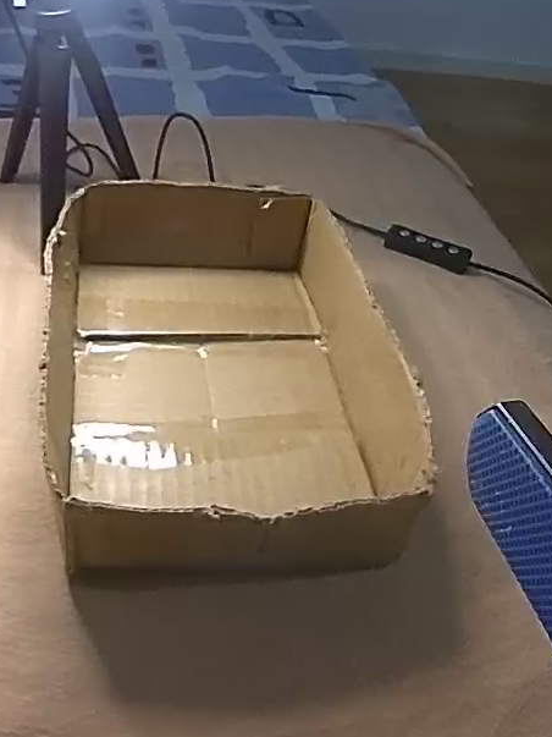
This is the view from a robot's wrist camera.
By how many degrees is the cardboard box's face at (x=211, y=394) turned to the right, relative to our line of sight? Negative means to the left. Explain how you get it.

Normal (right, down, forward): x=0.16, y=-0.73, z=-0.67
Result: 9

